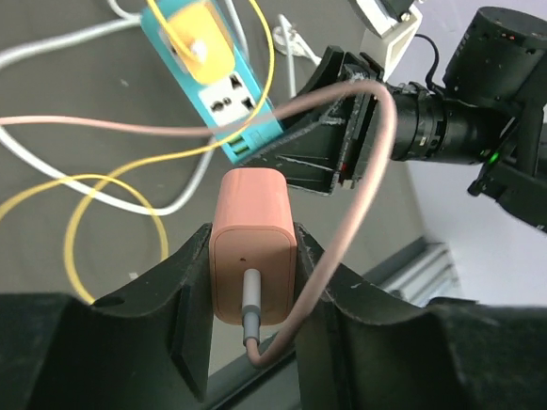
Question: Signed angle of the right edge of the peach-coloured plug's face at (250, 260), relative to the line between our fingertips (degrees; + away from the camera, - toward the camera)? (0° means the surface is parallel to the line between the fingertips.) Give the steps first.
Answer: Normal (right, down, forward): (0.02, 0.40, -0.92)
Line between the fingertips: (1.00, -0.01, 0.04)
Result: -1

